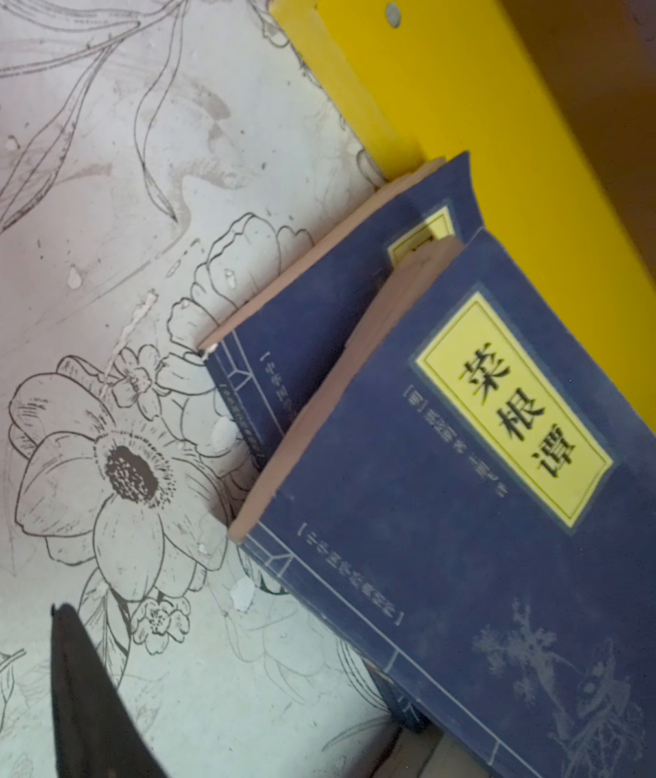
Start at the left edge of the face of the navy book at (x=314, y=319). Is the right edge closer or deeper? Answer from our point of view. Deeper
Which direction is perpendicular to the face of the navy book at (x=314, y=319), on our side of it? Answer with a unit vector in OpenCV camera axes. (0.76, 0.12, -0.63)
